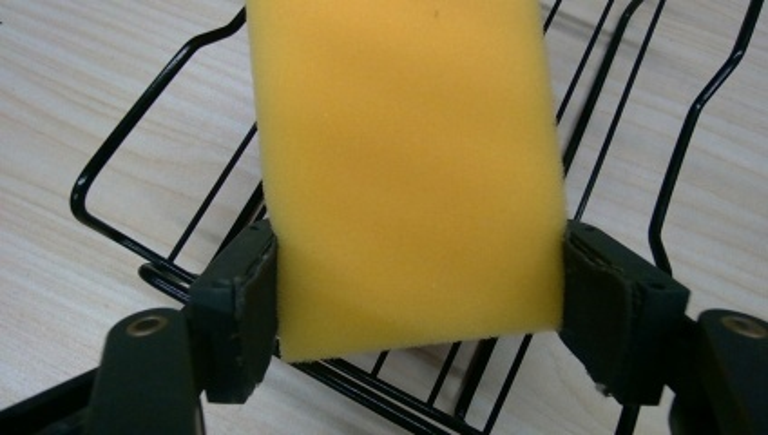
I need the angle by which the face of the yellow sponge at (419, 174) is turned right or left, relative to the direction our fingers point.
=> right by 1°
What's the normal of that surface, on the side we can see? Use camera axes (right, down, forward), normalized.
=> (0.03, -0.02, -1.00)
